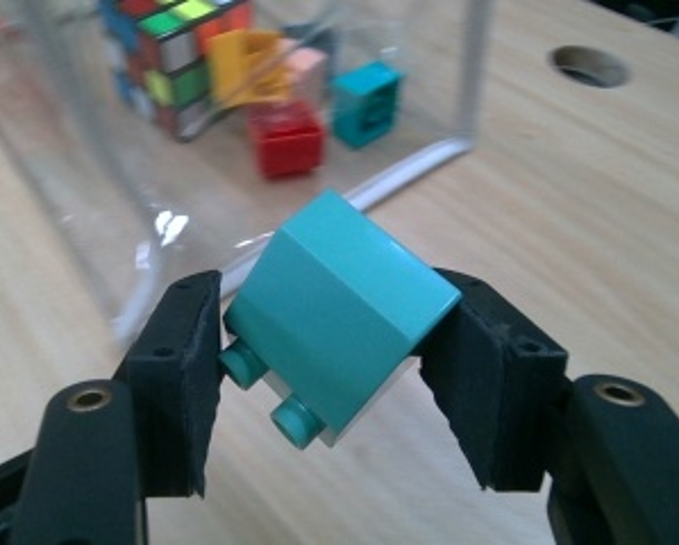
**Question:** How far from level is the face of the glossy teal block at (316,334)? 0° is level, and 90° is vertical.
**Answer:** 54°.

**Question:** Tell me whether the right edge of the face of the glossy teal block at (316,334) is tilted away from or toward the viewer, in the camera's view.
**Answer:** Toward.

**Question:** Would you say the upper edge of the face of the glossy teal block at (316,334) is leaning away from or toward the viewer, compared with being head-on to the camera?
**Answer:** Toward.

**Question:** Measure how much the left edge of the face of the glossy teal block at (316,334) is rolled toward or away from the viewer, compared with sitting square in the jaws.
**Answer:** Away by 29°.

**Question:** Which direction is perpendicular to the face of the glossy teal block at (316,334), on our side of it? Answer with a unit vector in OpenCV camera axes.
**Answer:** (-0.37, 0.14, -0.92)

